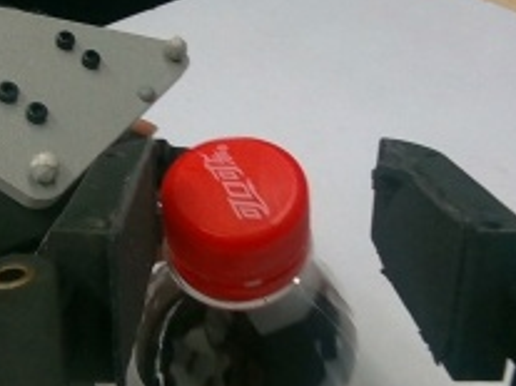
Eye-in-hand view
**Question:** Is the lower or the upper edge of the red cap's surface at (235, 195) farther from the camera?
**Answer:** upper

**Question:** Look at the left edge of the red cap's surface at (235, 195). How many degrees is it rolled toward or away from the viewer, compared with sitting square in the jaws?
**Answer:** 4 degrees away

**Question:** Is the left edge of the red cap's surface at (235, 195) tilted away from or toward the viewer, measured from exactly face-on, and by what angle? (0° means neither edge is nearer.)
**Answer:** 3 degrees away

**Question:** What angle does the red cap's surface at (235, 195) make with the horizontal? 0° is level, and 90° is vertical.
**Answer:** 5 degrees

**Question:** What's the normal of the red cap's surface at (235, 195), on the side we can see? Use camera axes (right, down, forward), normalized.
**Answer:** x=-0.01, y=-0.62, z=-0.78

